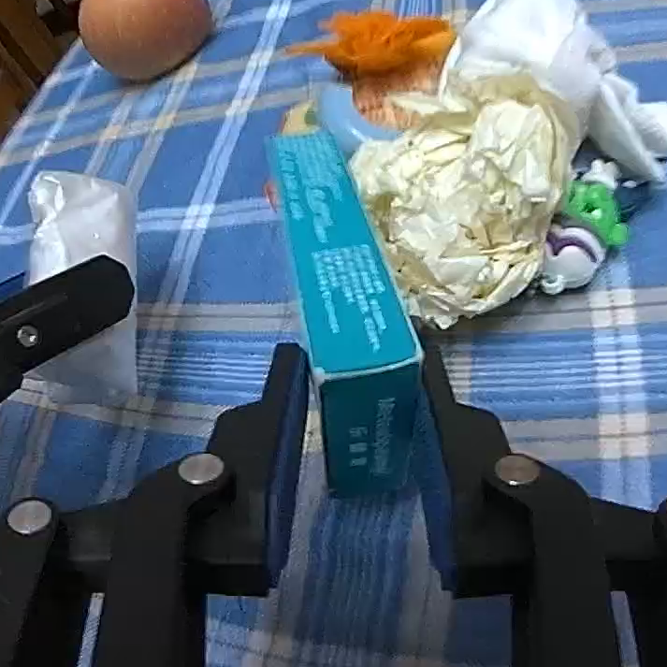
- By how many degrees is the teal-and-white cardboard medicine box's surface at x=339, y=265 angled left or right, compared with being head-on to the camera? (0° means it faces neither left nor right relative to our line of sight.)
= Left by 3 degrees
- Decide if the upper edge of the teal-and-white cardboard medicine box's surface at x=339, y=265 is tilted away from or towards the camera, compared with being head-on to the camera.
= Away from the camera
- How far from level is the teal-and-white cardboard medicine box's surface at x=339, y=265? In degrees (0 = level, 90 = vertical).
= 23 degrees
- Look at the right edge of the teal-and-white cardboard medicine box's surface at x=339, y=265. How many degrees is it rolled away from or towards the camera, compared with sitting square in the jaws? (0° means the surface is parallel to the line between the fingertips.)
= Towards the camera by 2 degrees
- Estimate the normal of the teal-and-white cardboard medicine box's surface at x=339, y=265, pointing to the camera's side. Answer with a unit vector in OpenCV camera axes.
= [-0.05, -0.68, -0.74]
